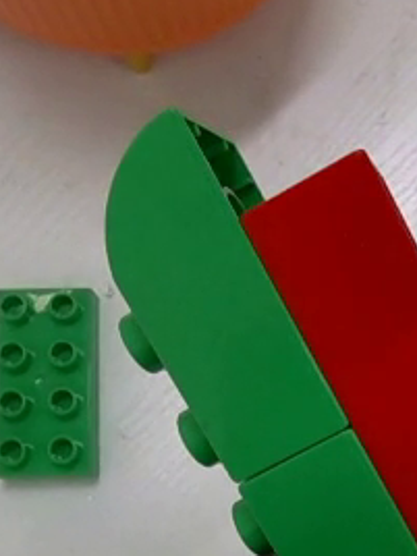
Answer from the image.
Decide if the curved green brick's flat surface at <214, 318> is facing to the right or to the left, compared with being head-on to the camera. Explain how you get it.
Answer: Normal (right, down, forward): (-0.31, 0.06, -0.95)
Result: left
